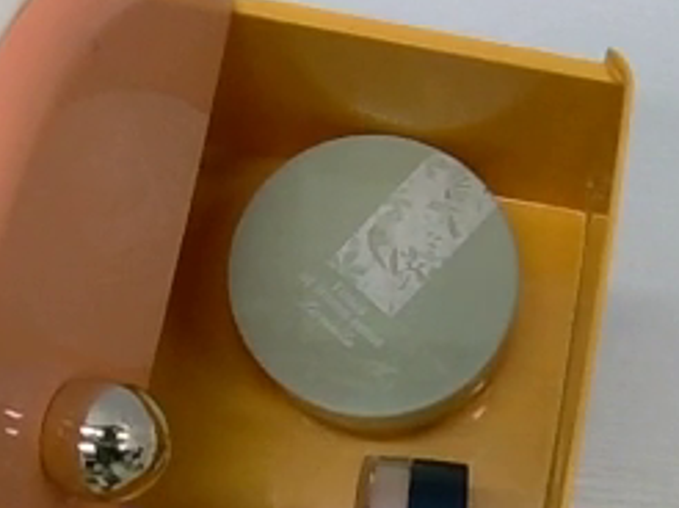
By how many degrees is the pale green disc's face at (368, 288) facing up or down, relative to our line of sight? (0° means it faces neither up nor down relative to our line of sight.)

17 degrees up.

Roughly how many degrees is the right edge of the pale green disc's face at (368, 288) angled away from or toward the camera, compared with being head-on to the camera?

5 degrees toward the camera.

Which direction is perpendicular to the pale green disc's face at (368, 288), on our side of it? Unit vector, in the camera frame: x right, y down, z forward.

(-0.11, -0.33, -0.94)

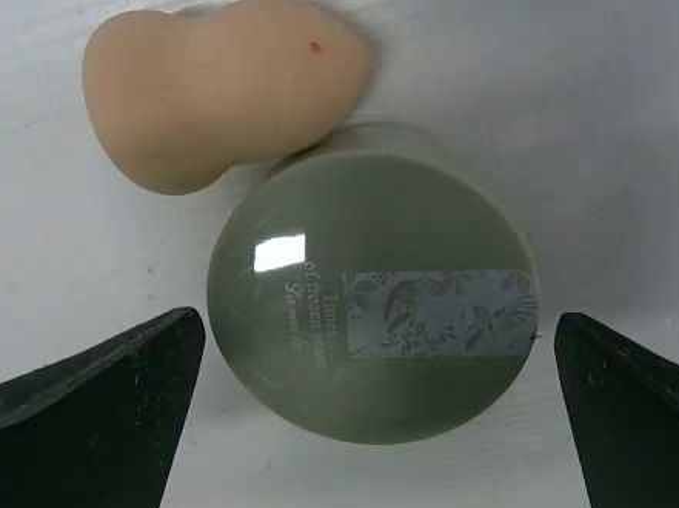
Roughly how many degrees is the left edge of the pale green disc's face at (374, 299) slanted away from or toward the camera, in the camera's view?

4 degrees away from the camera.

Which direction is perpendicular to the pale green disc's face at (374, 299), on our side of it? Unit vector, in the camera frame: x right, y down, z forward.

(-0.12, 0.41, -0.90)

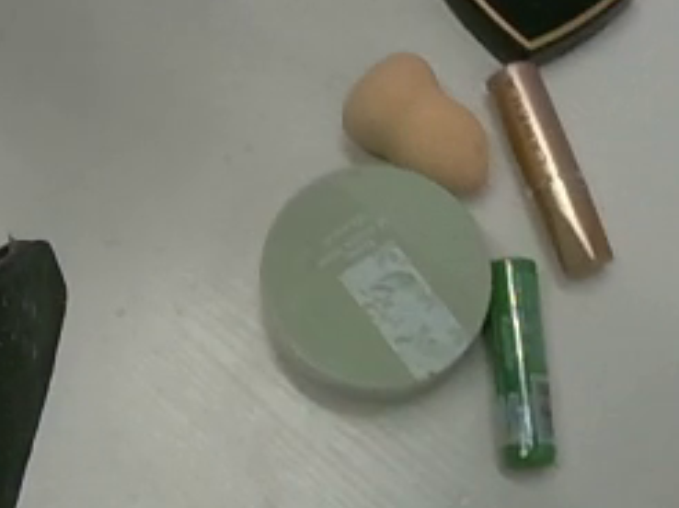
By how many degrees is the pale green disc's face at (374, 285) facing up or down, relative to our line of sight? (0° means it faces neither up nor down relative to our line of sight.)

16 degrees up.

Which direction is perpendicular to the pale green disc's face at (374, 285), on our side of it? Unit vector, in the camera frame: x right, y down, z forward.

(0.05, -0.31, -0.95)

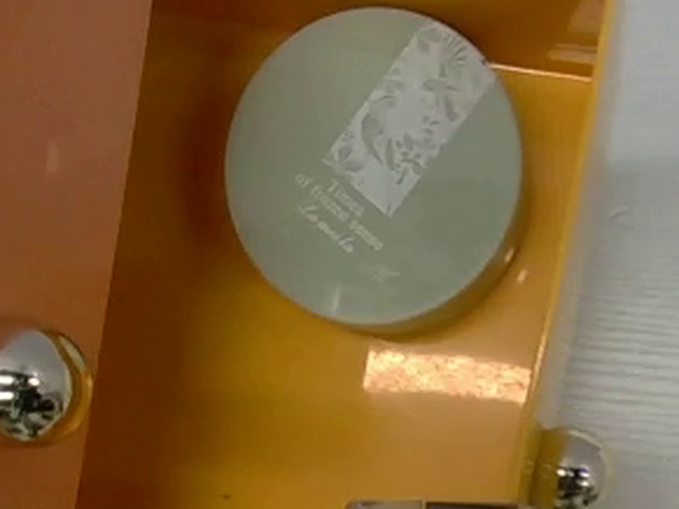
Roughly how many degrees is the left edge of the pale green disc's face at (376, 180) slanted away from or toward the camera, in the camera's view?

13 degrees away from the camera.

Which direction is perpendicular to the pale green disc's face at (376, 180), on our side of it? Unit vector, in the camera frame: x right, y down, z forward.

(-0.26, -0.16, -0.95)

